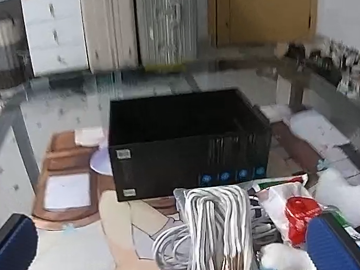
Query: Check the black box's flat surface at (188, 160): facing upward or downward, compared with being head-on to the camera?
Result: Down
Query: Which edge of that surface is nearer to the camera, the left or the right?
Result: Left
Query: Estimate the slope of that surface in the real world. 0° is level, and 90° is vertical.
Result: 89 deg
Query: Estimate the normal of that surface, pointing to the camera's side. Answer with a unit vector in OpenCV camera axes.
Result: [0.17, 0.48, -0.86]
